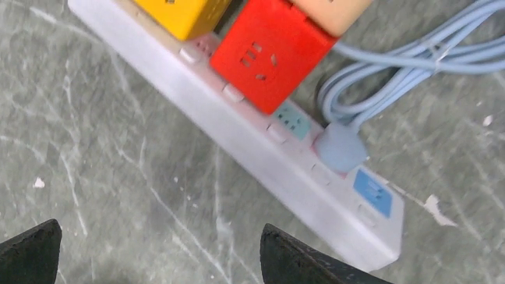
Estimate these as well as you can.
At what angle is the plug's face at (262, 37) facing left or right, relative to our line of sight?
14 degrees left.
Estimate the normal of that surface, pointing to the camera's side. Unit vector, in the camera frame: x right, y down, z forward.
(-0.26, 0.36, -0.90)
